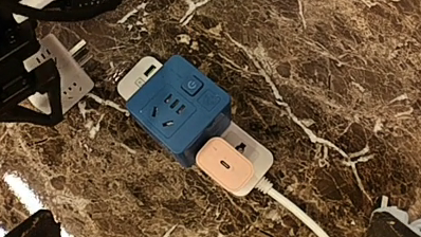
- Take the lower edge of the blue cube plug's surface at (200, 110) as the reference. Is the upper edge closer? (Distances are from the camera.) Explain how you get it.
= Normal (right, down, forward): [-0.05, -0.30, -0.95]
Result: no
